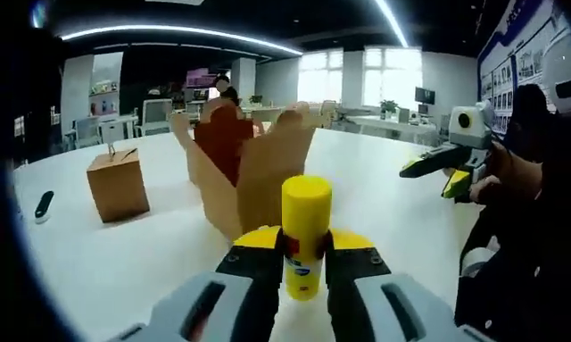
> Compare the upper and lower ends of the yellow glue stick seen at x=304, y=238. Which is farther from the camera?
the lower end
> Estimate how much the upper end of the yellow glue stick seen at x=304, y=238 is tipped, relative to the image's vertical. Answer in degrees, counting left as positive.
-3
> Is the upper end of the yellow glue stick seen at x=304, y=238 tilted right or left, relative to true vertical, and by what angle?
left by 1 degree
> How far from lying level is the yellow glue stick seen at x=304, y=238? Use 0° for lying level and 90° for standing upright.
88 degrees
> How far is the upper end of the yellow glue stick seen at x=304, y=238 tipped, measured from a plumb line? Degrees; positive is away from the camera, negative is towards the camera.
1
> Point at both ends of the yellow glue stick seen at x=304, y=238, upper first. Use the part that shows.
x=307, y=175 and x=300, y=300
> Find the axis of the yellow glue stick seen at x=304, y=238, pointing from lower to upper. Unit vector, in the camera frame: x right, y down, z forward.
[0.00, -0.94, -0.33]
